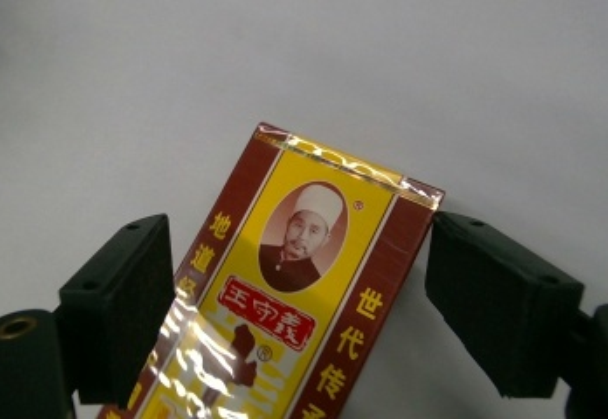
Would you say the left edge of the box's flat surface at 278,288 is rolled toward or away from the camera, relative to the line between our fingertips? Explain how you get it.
Normal (right, down, forward): x=-0.16, y=-0.22, z=-0.96
Line between the fingertips: x=0.99, y=0.01, z=0.10
Result: Away.

